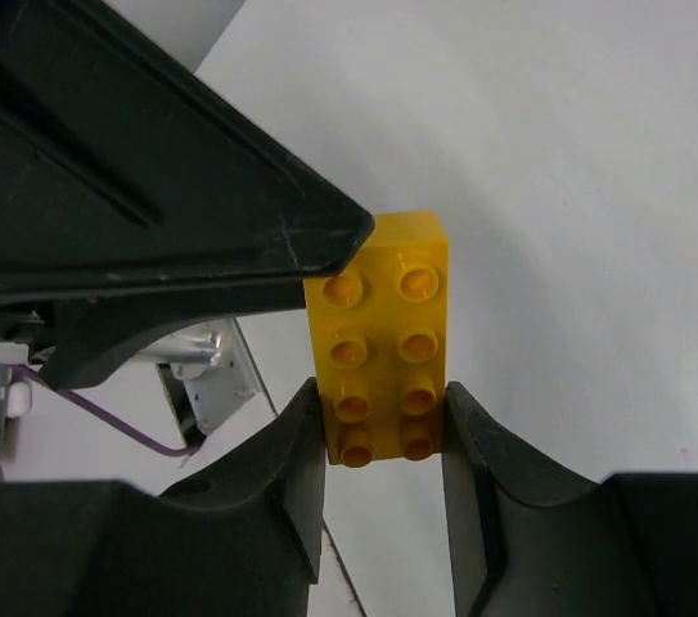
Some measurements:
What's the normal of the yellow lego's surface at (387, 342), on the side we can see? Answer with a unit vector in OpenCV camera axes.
[-0.01, 0.53, -0.85]

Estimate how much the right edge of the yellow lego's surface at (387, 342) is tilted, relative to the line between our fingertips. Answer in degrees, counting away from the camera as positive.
3

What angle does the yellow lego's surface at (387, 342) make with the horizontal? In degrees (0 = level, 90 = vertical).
51 deg

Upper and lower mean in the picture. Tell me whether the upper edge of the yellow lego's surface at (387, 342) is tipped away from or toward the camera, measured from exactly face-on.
Toward

